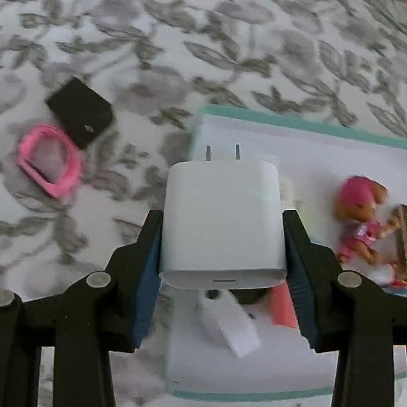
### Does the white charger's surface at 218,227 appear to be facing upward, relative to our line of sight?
Yes.

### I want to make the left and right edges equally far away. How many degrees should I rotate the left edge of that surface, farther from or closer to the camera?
Turn it closer to the camera by 2°.

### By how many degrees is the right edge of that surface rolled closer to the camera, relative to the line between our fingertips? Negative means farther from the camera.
2

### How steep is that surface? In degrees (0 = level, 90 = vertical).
16°.

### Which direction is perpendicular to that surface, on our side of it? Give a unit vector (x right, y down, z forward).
x=-0.06, y=-0.43, z=-0.90

